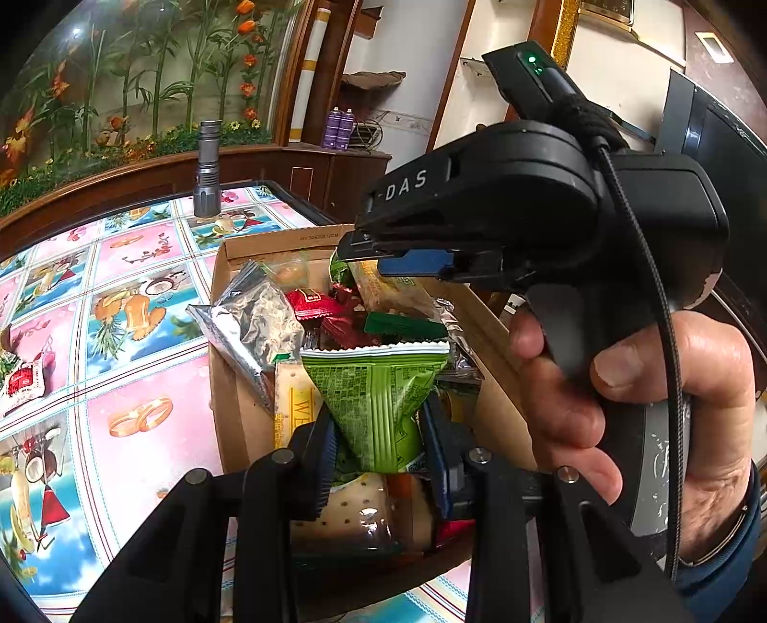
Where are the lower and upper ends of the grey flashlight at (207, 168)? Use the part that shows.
(206, 217) and (211, 120)
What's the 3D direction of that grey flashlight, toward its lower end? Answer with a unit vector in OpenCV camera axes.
x=-0.19, y=0.84, z=0.51
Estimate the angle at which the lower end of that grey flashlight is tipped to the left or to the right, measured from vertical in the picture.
3 degrees to the left
